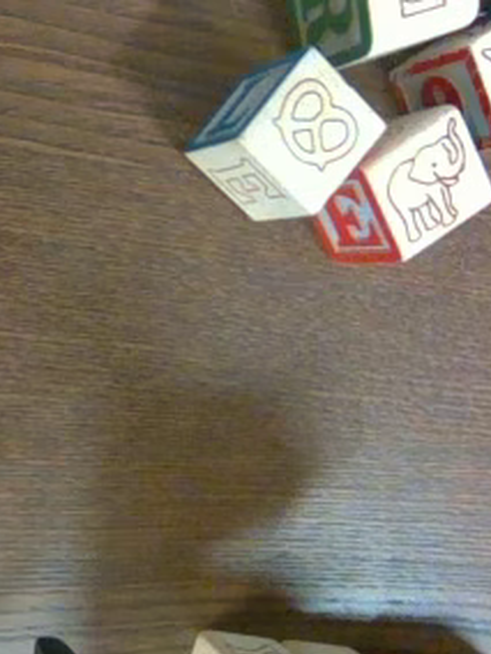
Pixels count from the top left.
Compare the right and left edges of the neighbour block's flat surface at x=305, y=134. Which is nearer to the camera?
left
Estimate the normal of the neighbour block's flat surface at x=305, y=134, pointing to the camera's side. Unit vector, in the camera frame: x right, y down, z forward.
[0.50, 0.14, -0.85]
